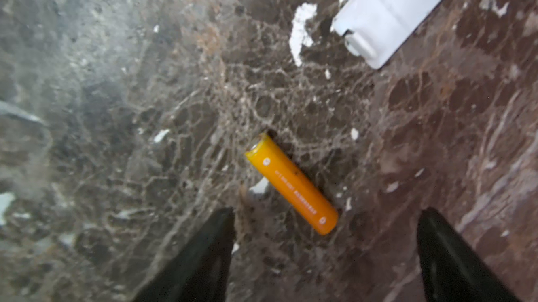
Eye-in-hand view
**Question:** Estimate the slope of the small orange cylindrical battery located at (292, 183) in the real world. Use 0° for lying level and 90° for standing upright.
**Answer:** 4°.

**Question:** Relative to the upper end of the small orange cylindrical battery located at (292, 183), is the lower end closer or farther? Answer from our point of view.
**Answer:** Farther.

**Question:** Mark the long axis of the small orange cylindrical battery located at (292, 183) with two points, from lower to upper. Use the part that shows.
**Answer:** (333, 229) and (254, 141)

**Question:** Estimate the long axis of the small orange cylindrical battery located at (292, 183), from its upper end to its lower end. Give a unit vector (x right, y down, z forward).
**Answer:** [0.68, 0.69, 0.24]

